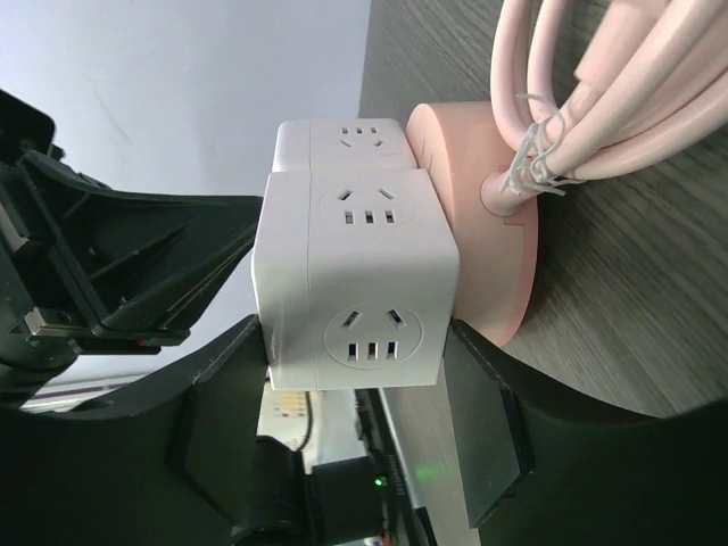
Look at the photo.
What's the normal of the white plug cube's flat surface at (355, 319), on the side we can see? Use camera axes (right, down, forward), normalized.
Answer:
[0.08, 0.56, -0.82]
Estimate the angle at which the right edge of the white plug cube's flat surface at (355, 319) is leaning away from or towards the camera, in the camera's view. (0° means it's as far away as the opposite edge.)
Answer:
Away from the camera by 5°.
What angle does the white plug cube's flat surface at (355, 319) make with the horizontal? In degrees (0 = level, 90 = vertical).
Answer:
80°.
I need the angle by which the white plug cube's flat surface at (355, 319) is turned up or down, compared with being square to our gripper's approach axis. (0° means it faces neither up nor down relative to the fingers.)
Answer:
Up by 16°.
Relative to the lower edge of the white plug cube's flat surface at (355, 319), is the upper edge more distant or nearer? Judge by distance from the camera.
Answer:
Nearer.
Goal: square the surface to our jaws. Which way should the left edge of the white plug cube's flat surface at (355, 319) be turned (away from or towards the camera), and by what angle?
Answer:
Turn it away from the camera by 5°.
